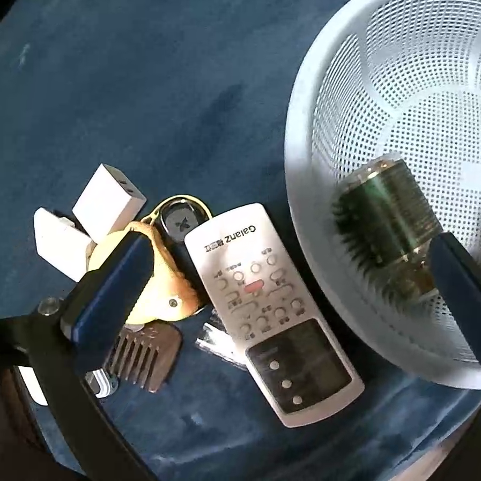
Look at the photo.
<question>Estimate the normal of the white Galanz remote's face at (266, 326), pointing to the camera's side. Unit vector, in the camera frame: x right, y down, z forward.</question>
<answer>(-0.12, -0.14, -0.98)</answer>
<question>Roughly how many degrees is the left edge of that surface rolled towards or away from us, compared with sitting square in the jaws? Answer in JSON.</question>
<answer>{"direction": "towards", "degrees": 1}</answer>
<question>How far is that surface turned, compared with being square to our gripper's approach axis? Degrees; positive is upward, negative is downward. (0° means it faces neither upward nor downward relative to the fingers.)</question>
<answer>41</answer>
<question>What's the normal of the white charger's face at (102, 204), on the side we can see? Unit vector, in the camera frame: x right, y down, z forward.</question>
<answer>(-0.30, -0.05, -0.95)</answer>
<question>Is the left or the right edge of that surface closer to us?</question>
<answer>the right edge</answer>
